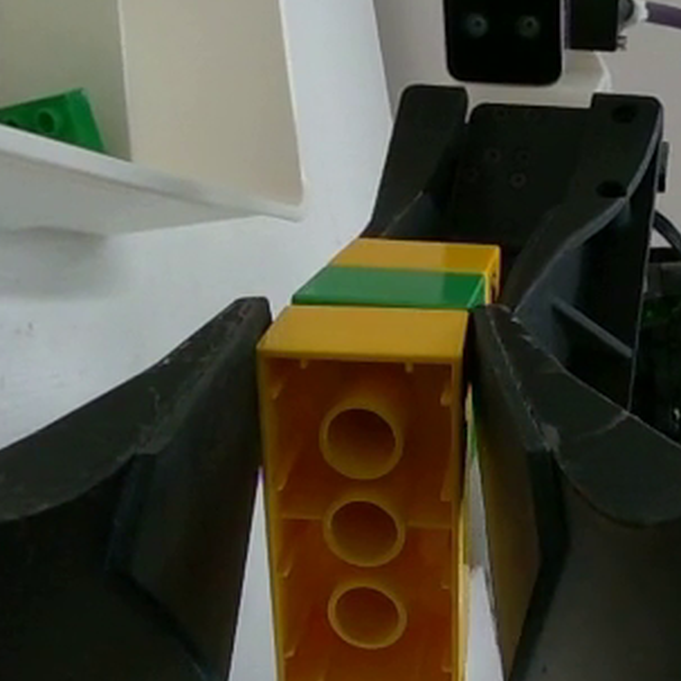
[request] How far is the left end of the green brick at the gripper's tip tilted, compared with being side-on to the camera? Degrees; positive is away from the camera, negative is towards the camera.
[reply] 9
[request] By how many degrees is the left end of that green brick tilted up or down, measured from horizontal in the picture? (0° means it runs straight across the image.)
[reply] 2 degrees up
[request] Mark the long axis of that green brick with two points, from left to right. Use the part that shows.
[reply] x=293, y=285 and x=484, y=291
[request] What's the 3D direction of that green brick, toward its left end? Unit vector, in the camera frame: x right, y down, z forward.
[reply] (-0.98, -0.04, 0.20)
